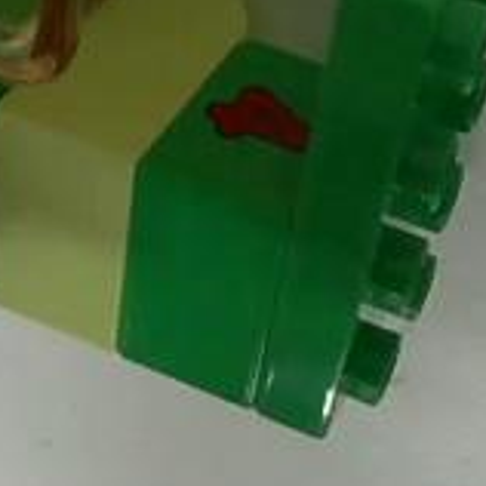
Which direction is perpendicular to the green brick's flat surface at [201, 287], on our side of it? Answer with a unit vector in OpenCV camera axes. x=-0.44, y=0.50, z=-0.74
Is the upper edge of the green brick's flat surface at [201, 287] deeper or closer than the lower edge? closer
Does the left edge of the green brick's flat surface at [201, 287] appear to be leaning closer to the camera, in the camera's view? no
